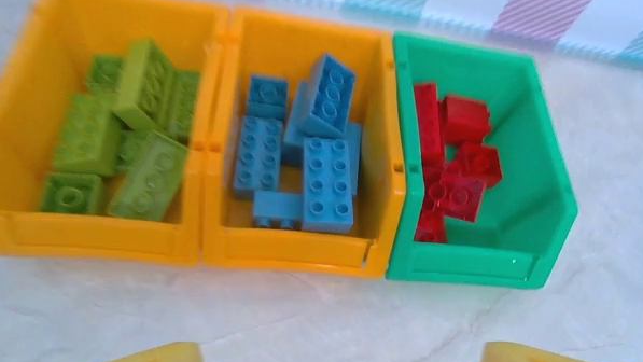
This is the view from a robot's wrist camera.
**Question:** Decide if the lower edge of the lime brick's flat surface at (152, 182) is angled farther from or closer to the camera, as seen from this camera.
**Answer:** closer to the camera

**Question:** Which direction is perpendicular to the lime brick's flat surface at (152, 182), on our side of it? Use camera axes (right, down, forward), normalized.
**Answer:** (0.43, -0.34, -0.84)

